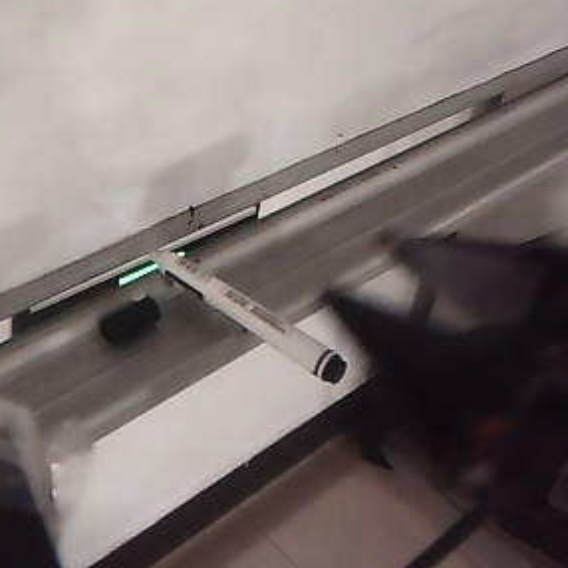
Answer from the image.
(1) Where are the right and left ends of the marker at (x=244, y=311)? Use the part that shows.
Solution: (x=343, y=375) and (x=152, y=251)
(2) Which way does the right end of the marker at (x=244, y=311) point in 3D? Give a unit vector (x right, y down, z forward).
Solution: (0.74, 0.43, -0.52)
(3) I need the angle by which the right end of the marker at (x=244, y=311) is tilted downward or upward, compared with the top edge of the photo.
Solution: downward by 33°
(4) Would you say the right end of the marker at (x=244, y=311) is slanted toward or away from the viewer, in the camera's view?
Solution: toward the viewer
